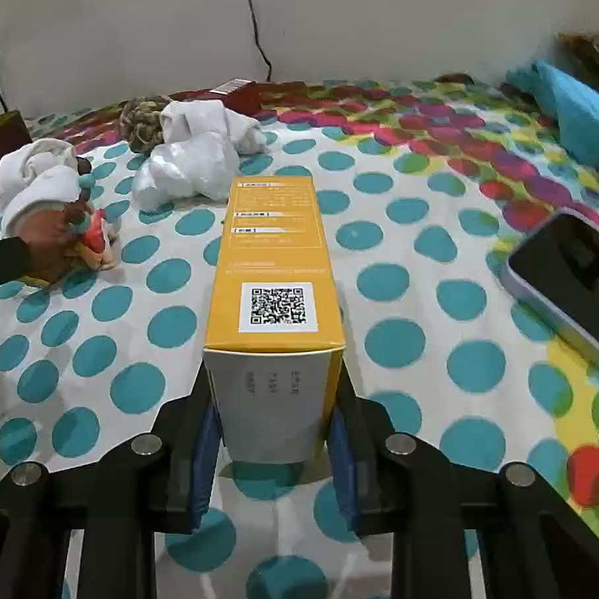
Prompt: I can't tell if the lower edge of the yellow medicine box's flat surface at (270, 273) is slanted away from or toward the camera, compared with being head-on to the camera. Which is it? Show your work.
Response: Normal (right, down, forward): (0.01, -0.73, -0.69)
Result: toward

